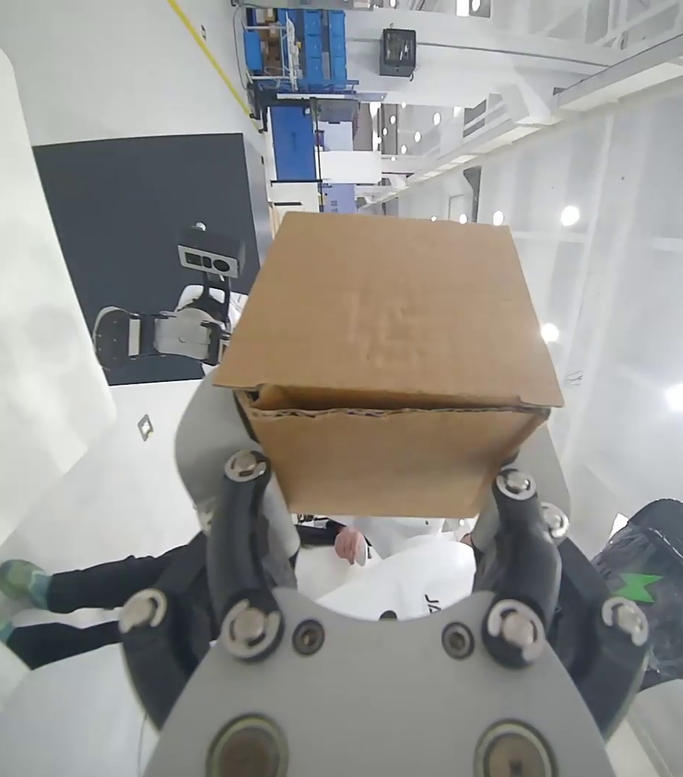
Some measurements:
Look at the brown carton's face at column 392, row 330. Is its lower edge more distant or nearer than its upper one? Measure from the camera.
nearer
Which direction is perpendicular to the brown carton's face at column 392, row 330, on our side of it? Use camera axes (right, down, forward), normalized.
x=-0.06, y=-0.57, z=-0.82
